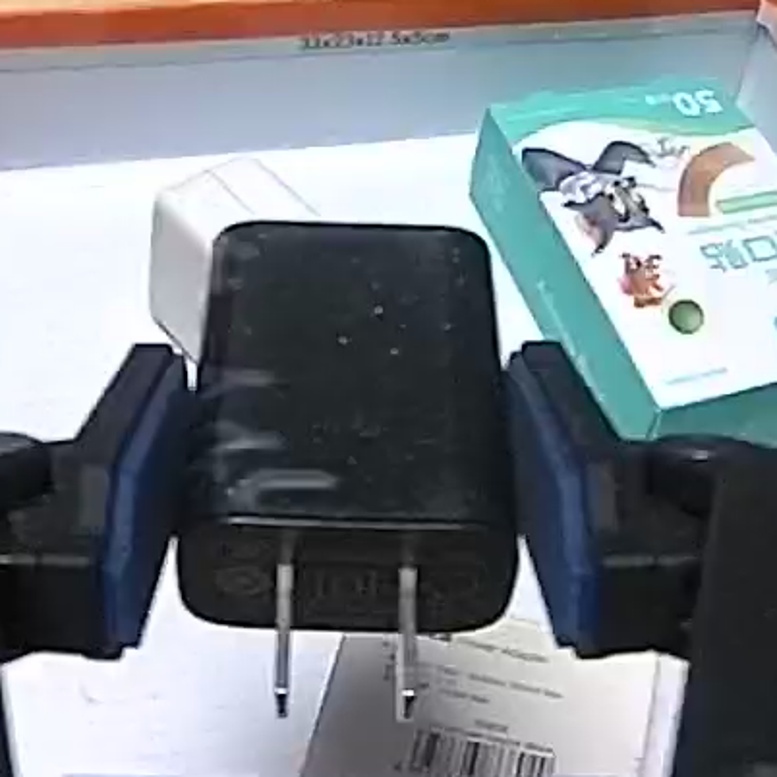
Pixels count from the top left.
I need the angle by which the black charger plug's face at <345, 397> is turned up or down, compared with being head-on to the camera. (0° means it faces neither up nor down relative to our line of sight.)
43° up
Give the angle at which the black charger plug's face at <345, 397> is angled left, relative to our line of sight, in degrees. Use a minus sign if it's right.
-1
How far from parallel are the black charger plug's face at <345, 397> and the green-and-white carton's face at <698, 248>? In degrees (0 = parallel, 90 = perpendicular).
8°
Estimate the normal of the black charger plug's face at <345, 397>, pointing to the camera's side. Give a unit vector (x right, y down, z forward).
(0.03, -0.69, -0.73)
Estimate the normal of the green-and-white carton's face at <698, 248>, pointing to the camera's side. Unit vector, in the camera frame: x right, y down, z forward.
(0.14, -0.62, -0.78)
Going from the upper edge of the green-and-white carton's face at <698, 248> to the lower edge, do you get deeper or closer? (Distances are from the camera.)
Closer
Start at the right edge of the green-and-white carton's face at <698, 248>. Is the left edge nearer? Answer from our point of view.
Yes
